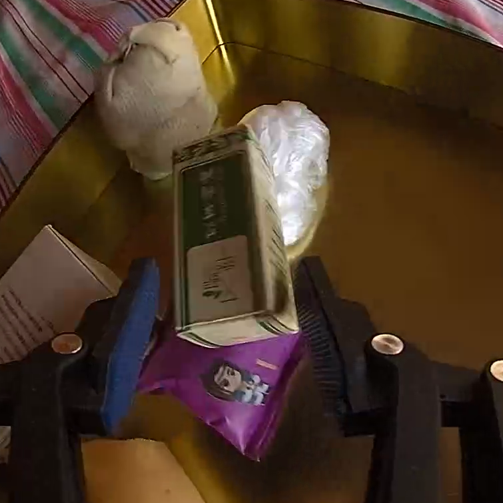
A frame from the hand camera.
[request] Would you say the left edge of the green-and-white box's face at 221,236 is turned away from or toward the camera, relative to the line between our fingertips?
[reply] Away from the camera
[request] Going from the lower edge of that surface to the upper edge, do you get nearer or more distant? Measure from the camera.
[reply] More distant
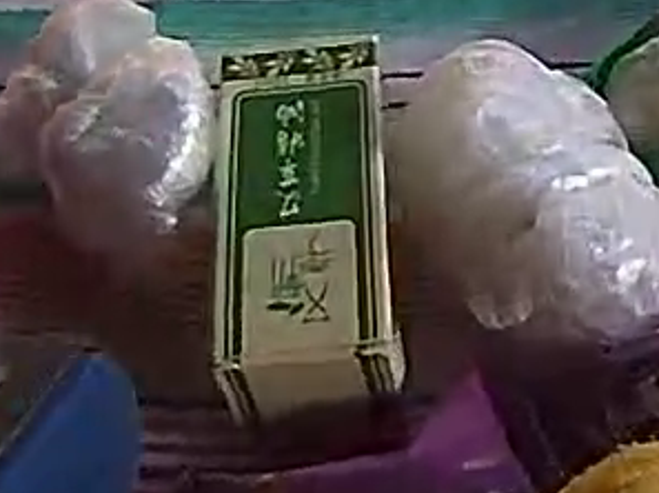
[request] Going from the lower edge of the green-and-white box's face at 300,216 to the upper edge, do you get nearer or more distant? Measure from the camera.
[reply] More distant
